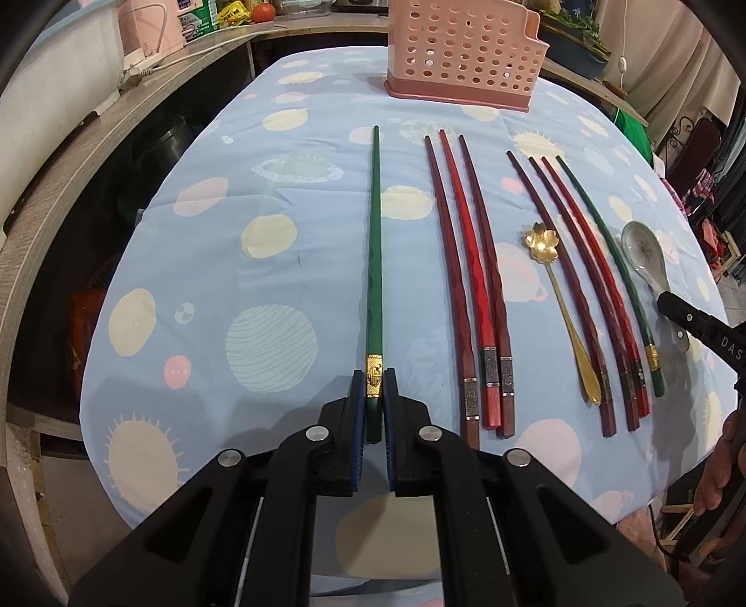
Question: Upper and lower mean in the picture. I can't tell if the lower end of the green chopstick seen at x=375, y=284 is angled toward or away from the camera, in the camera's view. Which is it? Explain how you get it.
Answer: Ends: lower x=373, y=442; upper x=376, y=125
Axis, upper to lower (right, down, forward): (-0.01, 0.89, -0.45)
Result: toward

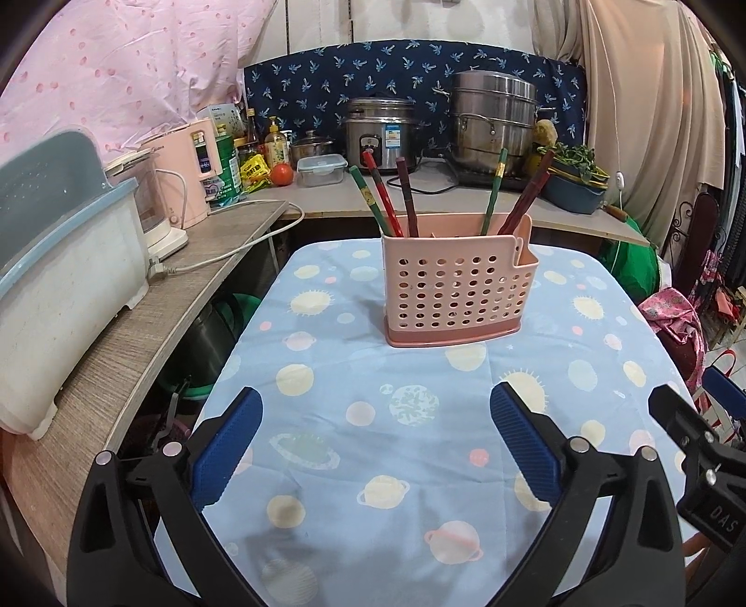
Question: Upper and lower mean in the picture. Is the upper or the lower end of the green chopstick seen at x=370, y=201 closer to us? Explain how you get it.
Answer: Ends: upper x=351, y=166; lower x=389, y=237
Axis, lower to upper (right, down, forward): (-0.39, -0.53, -0.75)
Result: upper

